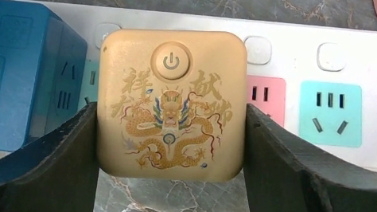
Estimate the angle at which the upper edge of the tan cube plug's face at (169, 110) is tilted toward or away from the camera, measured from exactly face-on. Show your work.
Normal (right, down, forward): x=0.01, y=0.02, z=-1.00
Result: 2° toward
